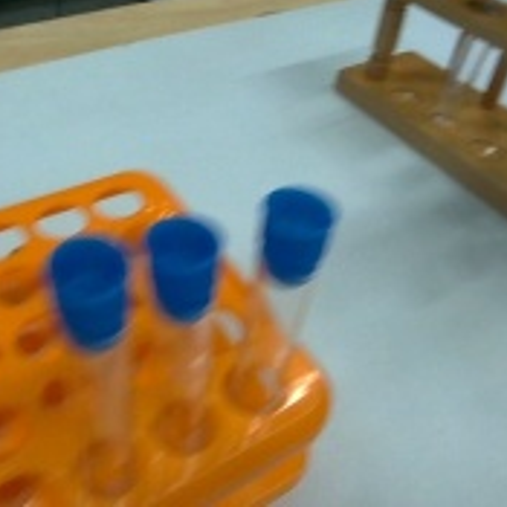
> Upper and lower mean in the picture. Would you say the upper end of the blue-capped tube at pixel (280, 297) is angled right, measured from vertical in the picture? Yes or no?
yes
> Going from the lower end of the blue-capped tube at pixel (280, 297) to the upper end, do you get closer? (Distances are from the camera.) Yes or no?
yes
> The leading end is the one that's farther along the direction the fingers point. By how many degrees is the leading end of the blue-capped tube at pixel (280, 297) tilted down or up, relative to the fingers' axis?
68° down
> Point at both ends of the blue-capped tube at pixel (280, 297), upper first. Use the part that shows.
(306, 189) and (252, 411)
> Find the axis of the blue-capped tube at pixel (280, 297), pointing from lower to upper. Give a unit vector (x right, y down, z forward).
(0.13, -0.67, -0.73)
